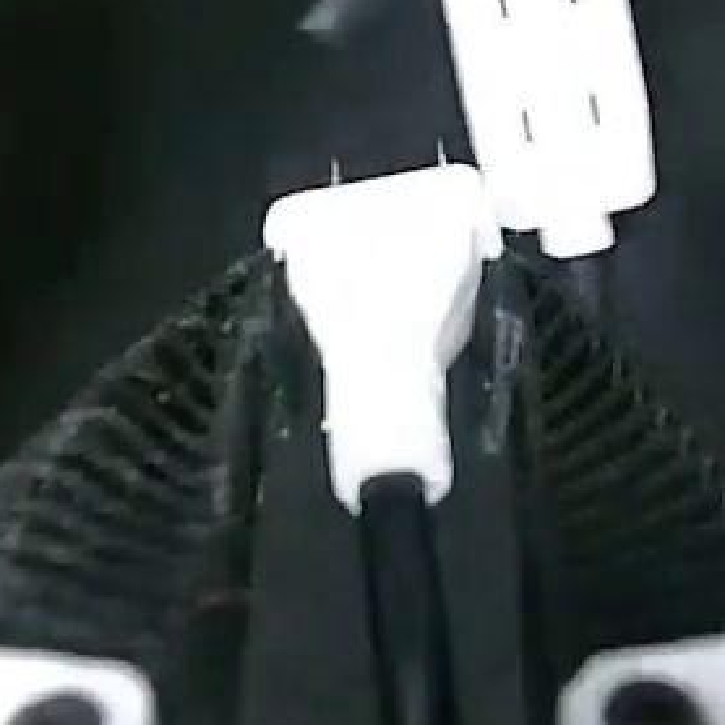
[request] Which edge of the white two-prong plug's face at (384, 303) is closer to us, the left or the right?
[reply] The right edge
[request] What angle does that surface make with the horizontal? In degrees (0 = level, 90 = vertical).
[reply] 45 deg
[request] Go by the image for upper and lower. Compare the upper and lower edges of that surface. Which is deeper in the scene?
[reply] The upper edge
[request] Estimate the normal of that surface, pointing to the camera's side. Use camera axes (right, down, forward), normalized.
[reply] [-0.15, -0.39, -0.91]
